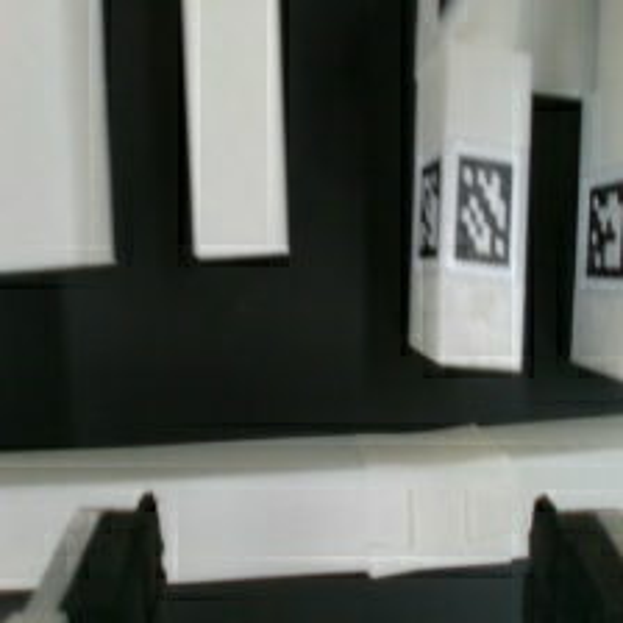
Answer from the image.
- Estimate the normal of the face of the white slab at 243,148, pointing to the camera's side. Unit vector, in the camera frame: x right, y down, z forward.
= (0.05, 0.07, -1.00)
